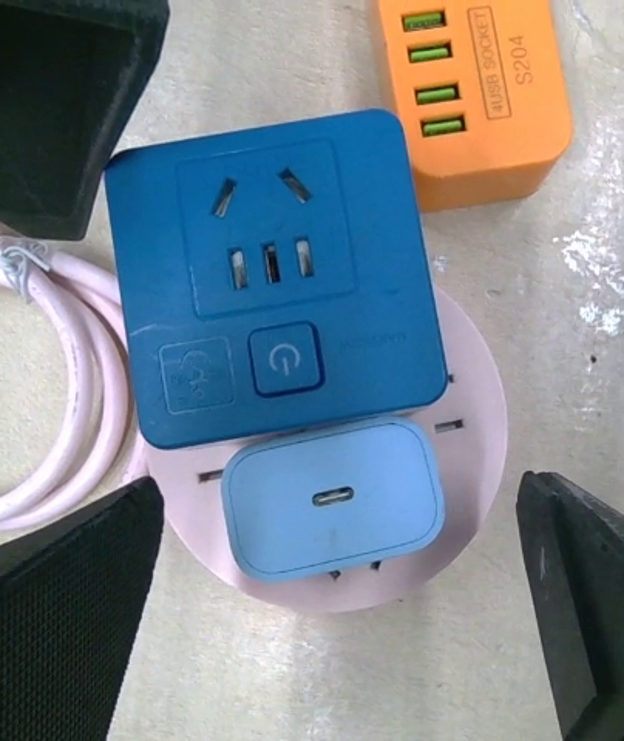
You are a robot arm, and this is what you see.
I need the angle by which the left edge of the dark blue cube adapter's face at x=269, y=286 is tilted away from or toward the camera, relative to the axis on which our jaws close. 1 deg toward
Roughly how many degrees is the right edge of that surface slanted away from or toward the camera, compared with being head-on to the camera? 8 deg toward
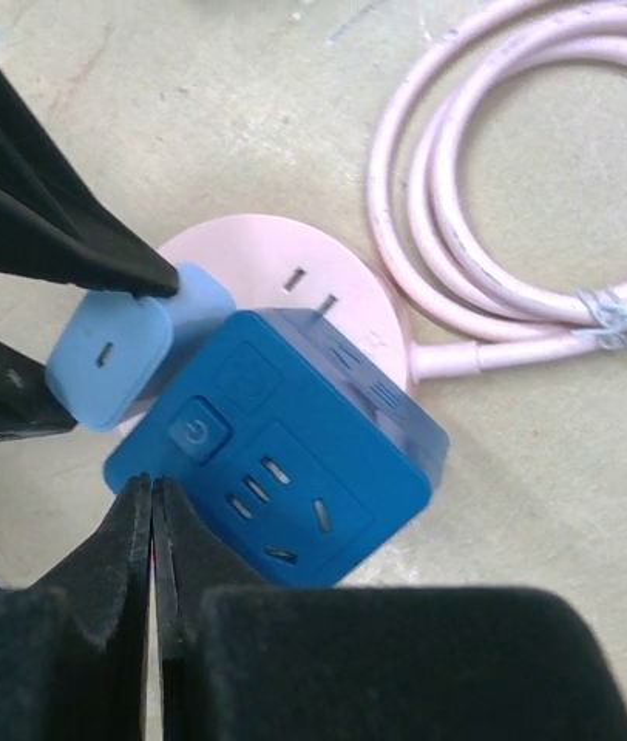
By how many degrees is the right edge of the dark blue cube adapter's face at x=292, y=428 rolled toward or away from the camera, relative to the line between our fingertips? 24 deg toward
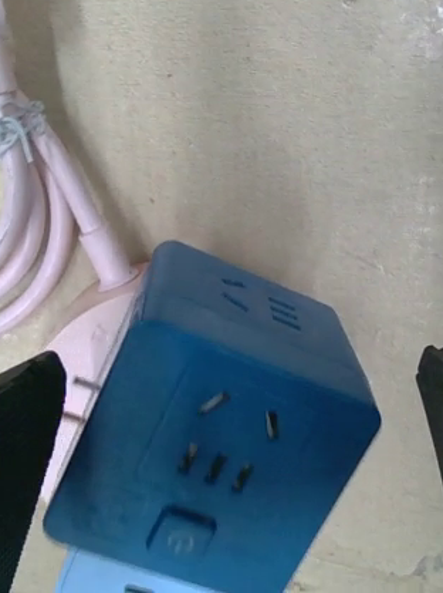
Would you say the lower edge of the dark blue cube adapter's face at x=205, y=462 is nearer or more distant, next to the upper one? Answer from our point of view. More distant
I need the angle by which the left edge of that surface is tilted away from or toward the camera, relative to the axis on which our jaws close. 5 deg toward
